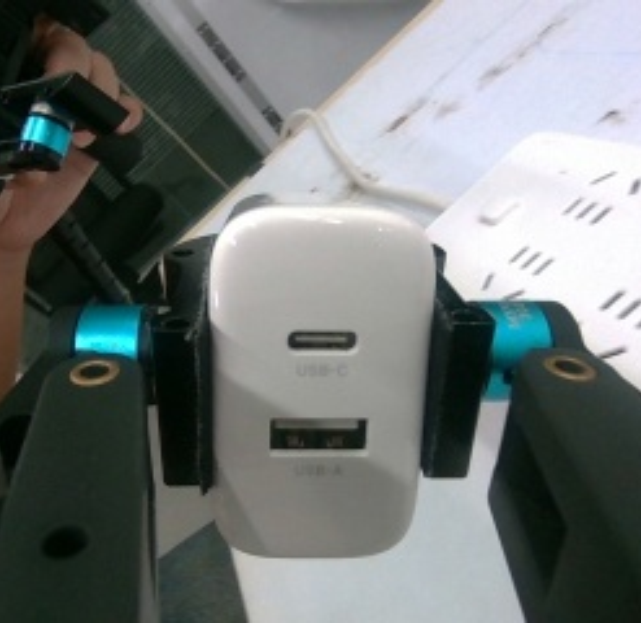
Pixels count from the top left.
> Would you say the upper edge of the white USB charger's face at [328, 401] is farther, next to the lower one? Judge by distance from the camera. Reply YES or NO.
NO
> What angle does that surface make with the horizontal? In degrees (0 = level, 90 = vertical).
71 degrees
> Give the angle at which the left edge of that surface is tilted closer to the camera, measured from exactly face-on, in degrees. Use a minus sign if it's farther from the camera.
5
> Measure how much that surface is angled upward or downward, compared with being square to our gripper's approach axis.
4 degrees up
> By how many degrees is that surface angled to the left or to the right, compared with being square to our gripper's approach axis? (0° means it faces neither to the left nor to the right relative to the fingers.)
3 degrees left
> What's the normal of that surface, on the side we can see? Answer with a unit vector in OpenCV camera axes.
(0.07, 0.24, -0.97)
